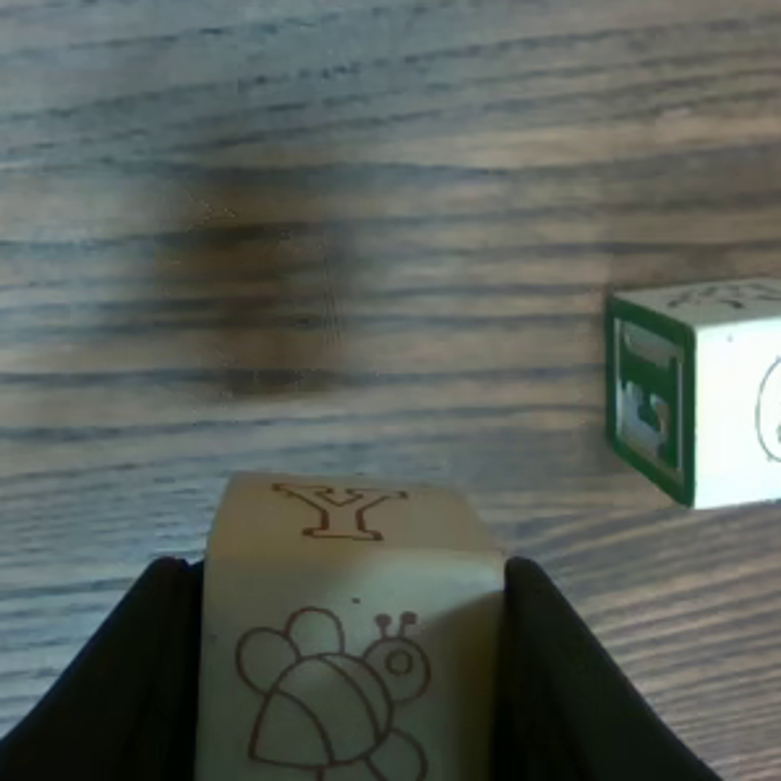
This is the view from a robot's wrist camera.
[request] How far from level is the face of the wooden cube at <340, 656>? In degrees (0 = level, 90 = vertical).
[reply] 12°
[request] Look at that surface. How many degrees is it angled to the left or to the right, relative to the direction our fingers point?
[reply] to the right by 4°
